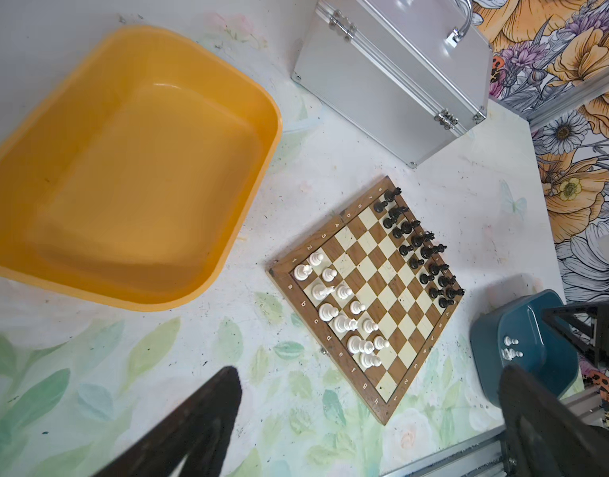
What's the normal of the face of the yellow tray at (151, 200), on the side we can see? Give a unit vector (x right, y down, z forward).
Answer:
x=0.30, y=-0.22, z=-0.93
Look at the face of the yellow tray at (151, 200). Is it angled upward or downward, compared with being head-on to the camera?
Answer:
Upward.
